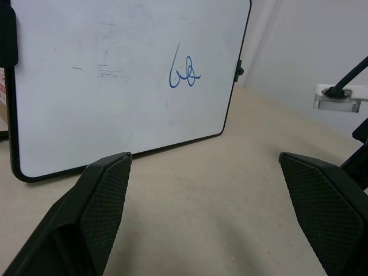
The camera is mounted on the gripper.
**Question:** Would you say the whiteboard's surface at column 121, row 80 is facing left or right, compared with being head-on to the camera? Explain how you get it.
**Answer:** Normal (right, down, forward): [0.75, 0.33, -0.58]
Result: right

